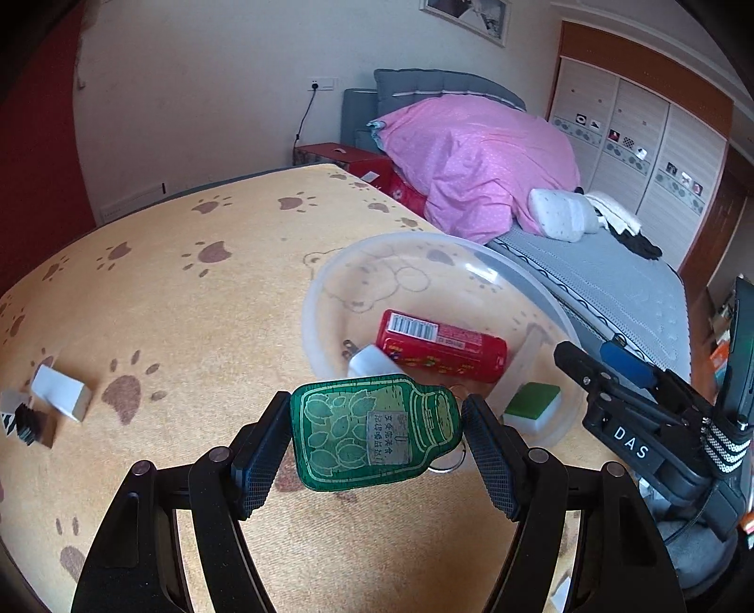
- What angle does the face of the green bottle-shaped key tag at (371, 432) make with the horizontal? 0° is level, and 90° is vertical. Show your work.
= Normal (right, down, forward): (0.10, -0.59, -0.80)
Up: (0.12, -0.71, -0.69)
Result: 9 deg.
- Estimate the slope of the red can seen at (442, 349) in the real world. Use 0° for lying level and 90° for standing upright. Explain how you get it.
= Ends: right (507, 365); left (376, 333)
Axis, left to right (right, down, forward): (0.97, 0.24, -0.02)
Up: (0.12, -0.71, -0.69)
Result: 2 deg.
